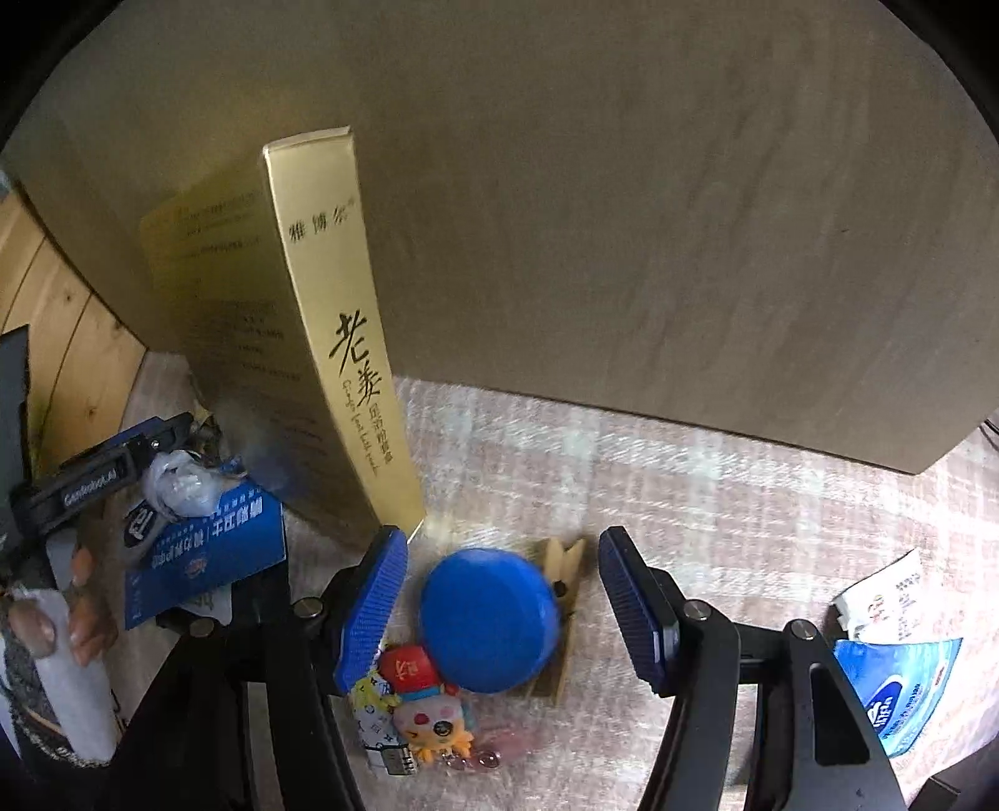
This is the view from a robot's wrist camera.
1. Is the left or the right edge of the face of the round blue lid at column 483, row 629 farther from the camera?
Left.
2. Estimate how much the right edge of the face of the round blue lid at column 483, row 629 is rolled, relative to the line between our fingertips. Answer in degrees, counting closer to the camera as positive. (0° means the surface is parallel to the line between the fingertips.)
16
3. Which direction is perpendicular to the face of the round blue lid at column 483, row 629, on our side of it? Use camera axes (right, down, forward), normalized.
(-0.28, -0.28, -0.92)
